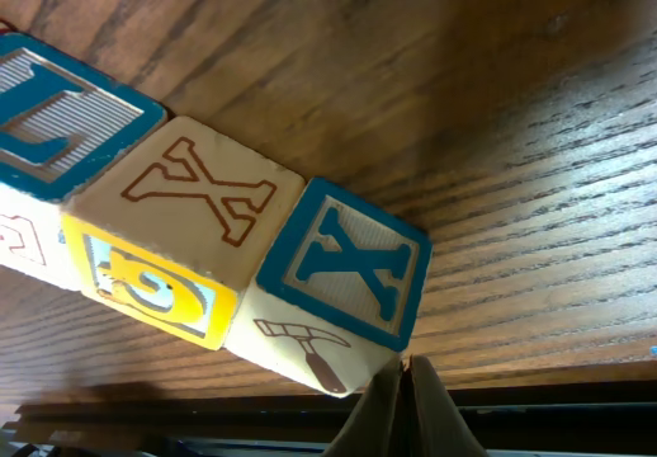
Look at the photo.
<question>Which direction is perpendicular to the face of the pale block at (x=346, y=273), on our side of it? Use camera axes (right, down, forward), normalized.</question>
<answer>(0.28, -0.45, -0.85)</answer>
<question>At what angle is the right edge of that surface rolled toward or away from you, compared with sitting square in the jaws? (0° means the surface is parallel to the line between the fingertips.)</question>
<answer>25° away</answer>
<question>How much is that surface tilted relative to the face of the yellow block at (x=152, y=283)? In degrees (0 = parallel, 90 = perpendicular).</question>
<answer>78°</answer>
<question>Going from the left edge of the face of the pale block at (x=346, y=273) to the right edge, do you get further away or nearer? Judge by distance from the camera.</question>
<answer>further away</answer>
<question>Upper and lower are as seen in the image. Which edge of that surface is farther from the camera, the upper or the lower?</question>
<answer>upper</answer>
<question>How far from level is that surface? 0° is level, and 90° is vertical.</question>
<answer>82°</answer>
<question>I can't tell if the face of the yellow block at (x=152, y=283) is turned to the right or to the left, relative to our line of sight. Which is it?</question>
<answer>left</answer>
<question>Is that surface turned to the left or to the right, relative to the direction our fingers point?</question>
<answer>left</answer>
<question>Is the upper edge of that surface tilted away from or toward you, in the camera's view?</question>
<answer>toward</answer>
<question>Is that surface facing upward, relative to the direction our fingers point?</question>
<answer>no</answer>
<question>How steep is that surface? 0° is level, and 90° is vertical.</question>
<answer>4°</answer>
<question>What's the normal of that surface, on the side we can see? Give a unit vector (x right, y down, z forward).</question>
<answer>(-0.32, 0.64, -0.70)</answer>
